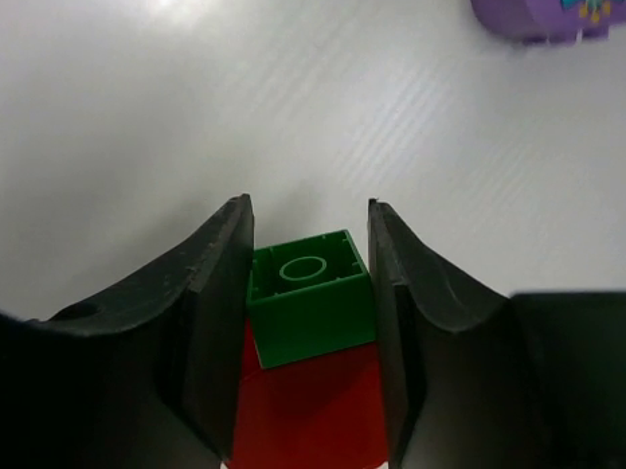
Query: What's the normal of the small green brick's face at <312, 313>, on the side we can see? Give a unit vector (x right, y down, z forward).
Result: [0.11, 0.24, -0.97]
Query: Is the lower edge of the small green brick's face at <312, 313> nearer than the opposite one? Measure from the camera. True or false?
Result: false
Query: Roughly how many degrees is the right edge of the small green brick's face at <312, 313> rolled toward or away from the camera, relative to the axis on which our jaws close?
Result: away by 8°
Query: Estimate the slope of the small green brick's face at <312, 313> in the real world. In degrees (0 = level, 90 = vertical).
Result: 13°
